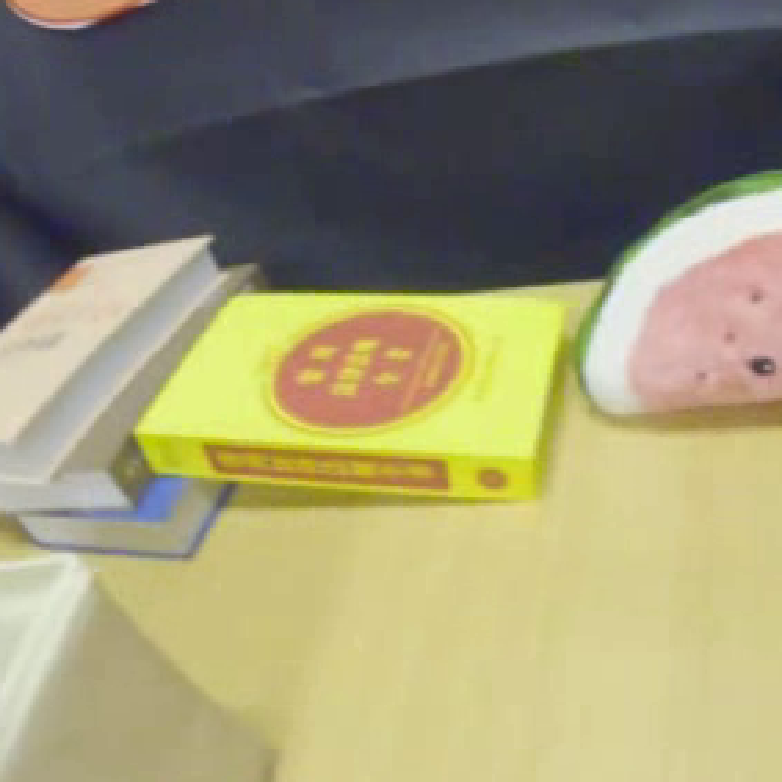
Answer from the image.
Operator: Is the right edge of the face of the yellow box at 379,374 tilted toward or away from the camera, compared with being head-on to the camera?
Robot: toward
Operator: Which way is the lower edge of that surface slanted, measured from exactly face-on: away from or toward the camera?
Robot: toward
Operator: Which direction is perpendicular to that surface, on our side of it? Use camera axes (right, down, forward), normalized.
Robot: x=-0.16, y=-0.75, z=-0.64
